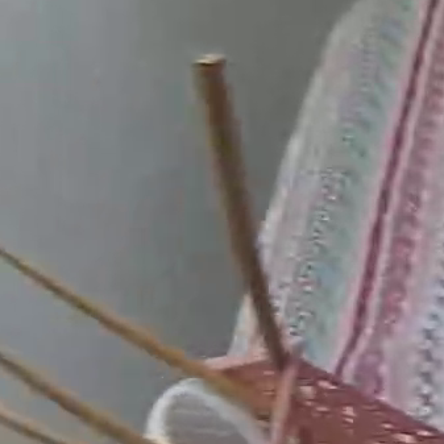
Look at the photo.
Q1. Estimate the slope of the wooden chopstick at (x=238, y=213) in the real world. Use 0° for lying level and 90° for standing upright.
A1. 51°

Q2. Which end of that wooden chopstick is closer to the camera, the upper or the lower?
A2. the upper end

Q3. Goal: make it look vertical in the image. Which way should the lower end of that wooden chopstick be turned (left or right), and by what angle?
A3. turn it left by 13°

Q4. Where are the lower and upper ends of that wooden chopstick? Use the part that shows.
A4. (x=281, y=369) and (x=208, y=54)

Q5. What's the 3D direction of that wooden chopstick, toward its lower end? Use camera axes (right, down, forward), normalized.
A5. (0.24, 0.85, 0.47)

